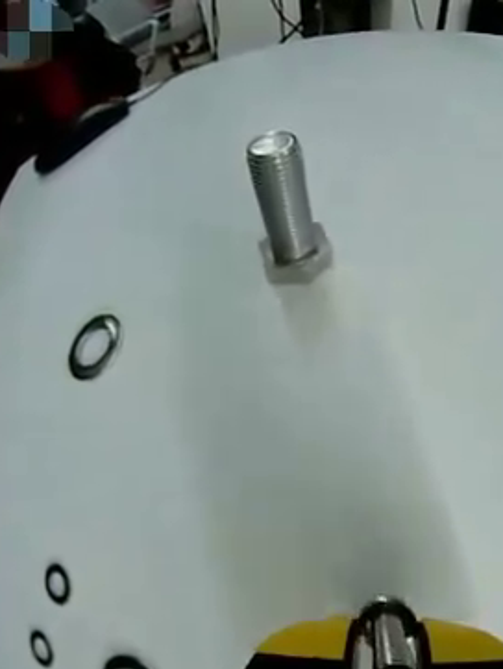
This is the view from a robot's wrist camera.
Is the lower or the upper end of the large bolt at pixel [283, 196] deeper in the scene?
The lower end

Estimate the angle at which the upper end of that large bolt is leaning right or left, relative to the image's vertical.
12 degrees left

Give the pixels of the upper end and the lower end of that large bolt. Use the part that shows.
[270, 131] and [297, 262]

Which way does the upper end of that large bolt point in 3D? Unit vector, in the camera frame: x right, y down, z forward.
x=-0.27, y=-0.53, z=-0.80

